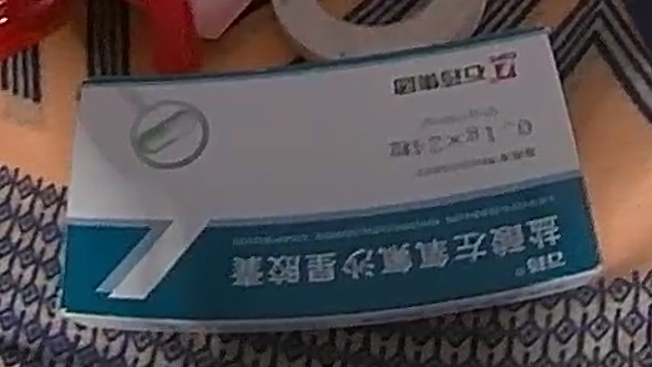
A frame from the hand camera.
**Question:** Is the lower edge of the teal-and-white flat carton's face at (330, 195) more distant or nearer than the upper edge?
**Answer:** nearer

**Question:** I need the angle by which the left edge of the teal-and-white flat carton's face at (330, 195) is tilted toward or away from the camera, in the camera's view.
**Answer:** 8 degrees away

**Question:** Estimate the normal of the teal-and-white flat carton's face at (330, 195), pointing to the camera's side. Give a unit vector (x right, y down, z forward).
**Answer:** (-0.14, -0.28, -0.95)

